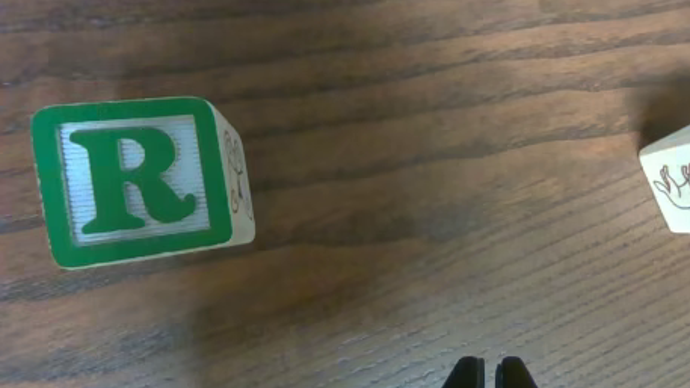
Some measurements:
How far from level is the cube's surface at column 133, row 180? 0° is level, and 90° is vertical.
1°
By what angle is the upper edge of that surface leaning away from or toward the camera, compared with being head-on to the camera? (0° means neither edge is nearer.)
away by 7°
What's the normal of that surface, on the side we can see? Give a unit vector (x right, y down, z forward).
x=0.04, y=-0.09, z=-0.99
